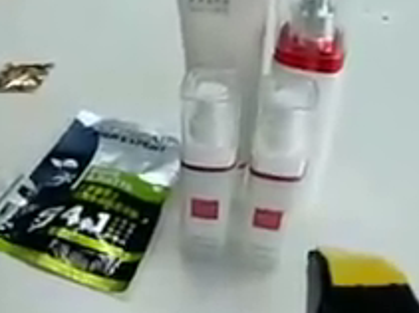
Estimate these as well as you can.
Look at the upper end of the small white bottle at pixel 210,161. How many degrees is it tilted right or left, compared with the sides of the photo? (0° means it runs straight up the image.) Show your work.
Ends: upper 213,70; lower 203,252
Result: right by 3 degrees
